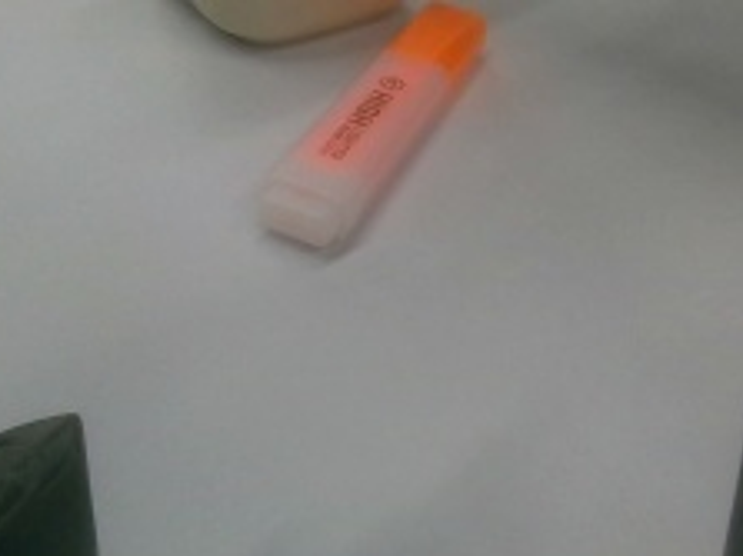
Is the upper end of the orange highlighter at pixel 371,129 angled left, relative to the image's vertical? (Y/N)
N
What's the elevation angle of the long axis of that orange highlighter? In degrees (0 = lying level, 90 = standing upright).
1 degree
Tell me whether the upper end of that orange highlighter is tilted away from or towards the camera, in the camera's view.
Away
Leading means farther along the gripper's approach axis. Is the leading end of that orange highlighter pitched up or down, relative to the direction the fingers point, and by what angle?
34 degrees up
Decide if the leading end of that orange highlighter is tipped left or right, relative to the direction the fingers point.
Right
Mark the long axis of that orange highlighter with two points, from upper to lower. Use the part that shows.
471,8 and 281,238
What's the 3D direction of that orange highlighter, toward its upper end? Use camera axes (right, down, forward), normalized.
(0.41, -0.61, 0.67)
